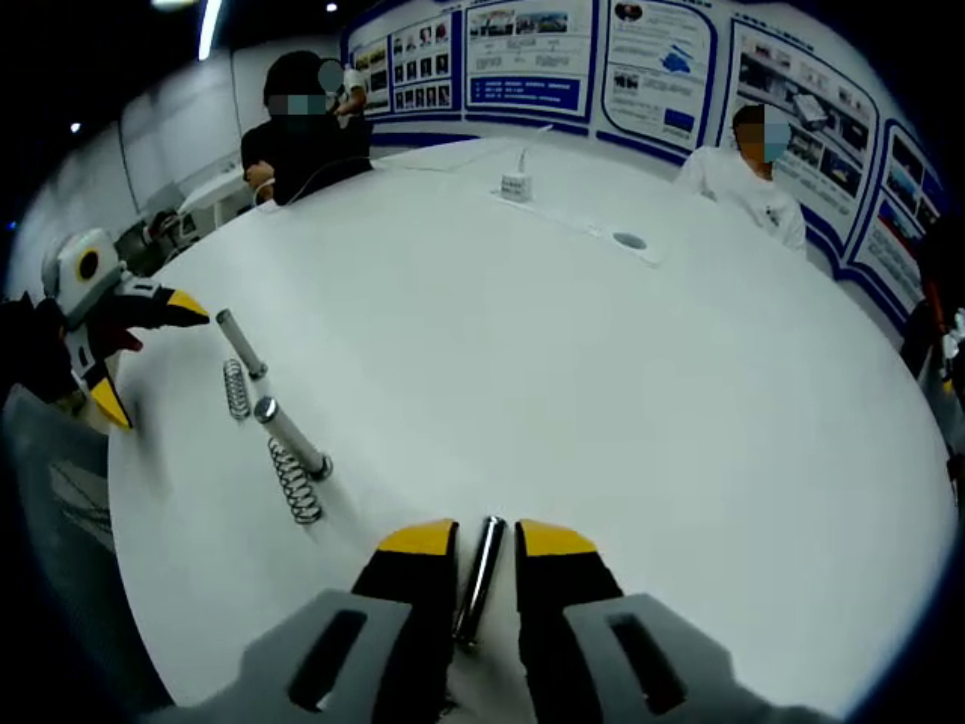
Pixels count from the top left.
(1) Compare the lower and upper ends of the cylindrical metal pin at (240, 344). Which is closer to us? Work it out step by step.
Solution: Ends: upper (220, 311); lower (262, 376)
Axis, lower to upper (right, down, forward): (0.00, -0.66, -0.75)
Result: Upper.
